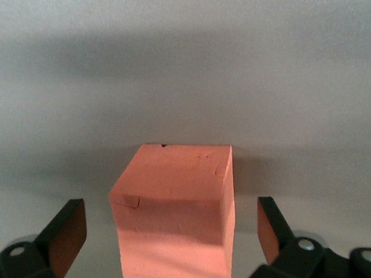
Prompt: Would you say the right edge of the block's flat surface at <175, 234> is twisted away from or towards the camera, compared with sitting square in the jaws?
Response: Towards.

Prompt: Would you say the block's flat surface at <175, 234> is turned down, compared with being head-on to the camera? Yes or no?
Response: Yes.

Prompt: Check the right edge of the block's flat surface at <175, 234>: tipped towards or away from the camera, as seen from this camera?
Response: Towards.

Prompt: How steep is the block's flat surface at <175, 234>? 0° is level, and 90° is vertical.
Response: 1 degree.

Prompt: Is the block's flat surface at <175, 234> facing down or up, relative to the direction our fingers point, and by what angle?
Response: Down by 9 degrees.

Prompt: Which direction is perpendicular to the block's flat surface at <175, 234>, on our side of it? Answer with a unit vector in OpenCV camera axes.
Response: [-0.21, 0.39, -0.89]

